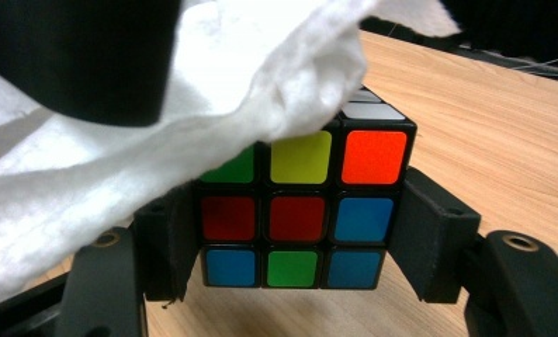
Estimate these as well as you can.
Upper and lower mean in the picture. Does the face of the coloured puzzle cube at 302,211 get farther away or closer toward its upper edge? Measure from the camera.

Closer.

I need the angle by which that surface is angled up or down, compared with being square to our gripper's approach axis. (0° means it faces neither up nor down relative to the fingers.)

5 degrees down.

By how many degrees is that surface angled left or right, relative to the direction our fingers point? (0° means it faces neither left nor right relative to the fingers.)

0 degrees.

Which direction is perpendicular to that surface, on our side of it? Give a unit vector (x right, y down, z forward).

(0.05, 0.38, -0.92)

